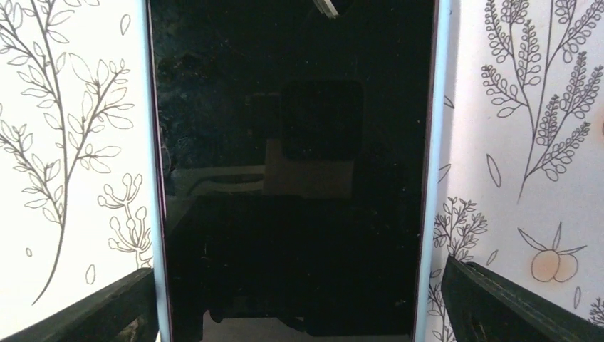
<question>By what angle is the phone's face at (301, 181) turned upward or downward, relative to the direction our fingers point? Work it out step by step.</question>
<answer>Normal (right, down, forward): x=0.01, y=0.14, z=-0.99
Fingers: x=0.03, y=-0.42, z=0.91
Result: Up by 17 degrees.</answer>
